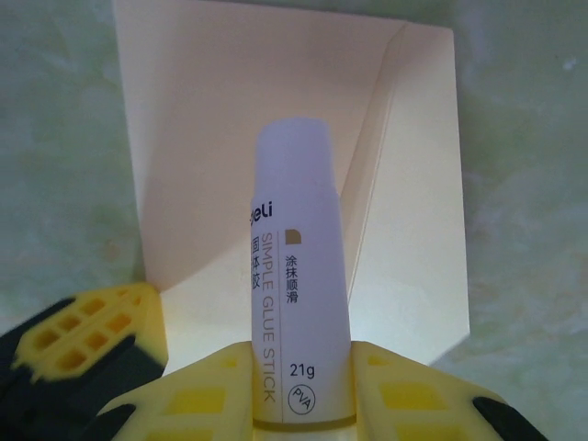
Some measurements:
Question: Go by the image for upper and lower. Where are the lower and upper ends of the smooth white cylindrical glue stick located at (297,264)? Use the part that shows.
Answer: (300,424) and (294,118)

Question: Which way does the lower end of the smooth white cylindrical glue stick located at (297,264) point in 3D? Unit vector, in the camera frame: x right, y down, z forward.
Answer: [0.02, 0.95, -0.30]

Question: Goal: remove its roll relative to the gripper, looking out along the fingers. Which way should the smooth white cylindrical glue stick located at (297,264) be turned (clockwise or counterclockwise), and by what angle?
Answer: 0 degrees

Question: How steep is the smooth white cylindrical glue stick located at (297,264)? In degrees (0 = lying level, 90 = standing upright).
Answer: 44 degrees

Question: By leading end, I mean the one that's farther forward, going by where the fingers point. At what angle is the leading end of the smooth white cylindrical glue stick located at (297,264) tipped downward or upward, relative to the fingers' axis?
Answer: Upward by 48 degrees

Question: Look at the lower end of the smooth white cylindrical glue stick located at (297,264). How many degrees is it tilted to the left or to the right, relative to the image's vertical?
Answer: To the right by 1 degree

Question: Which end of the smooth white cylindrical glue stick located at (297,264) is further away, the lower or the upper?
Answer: The upper end

